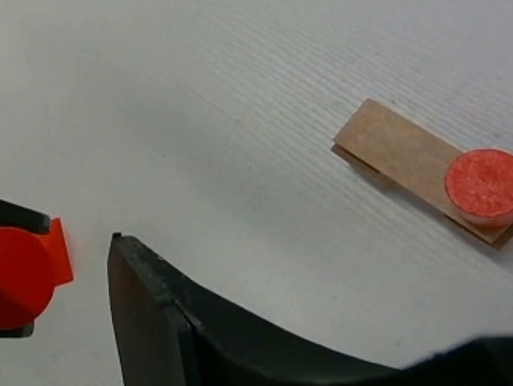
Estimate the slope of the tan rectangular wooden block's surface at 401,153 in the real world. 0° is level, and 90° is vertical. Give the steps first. Normal (right, down, forward): x=-0.29, y=-0.10, z=-0.95
Up: x=-0.29, y=-0.10, z=-0.95
Result: 0 deg.
